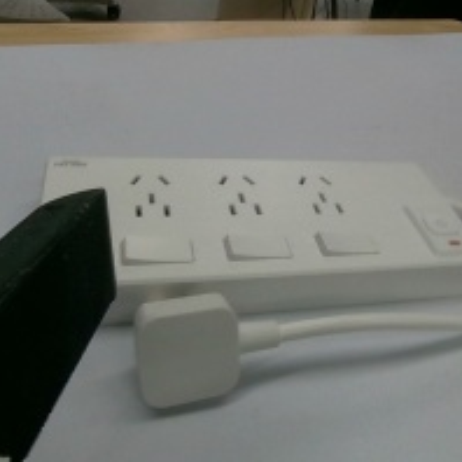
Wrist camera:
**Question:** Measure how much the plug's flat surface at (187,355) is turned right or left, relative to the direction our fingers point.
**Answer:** 17 deg right

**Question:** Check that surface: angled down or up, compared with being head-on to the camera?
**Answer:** down

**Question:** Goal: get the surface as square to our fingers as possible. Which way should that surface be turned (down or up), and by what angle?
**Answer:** turn it 3 deg down

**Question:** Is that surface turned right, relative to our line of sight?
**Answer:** yep

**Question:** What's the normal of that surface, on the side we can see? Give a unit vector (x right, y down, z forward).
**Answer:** x=0.23, y=0.33, z=-0.92

